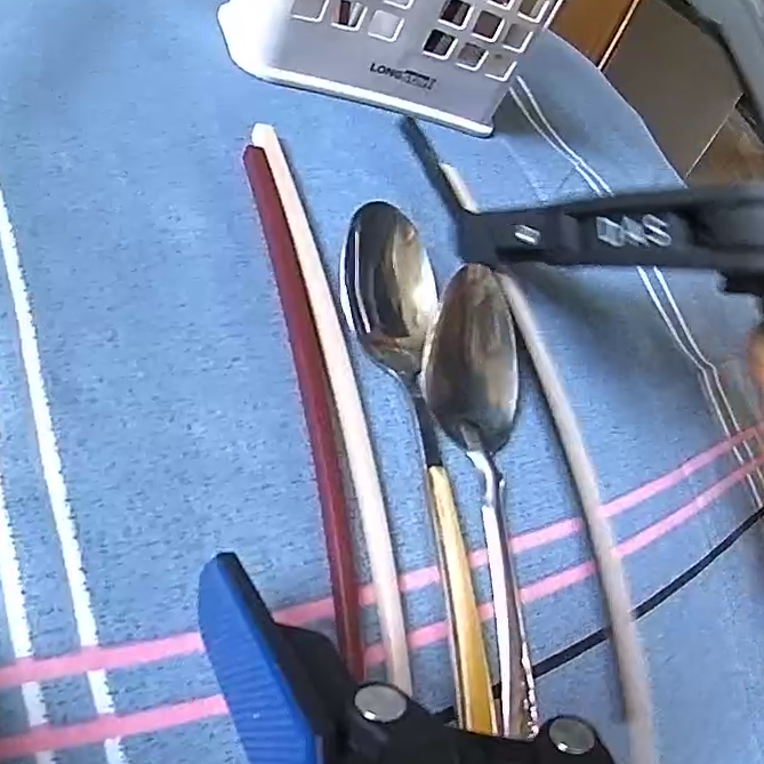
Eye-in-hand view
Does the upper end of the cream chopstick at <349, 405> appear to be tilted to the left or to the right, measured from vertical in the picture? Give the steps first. Ends: upper <262, 122>; lower <398, 695>
Result: to the left
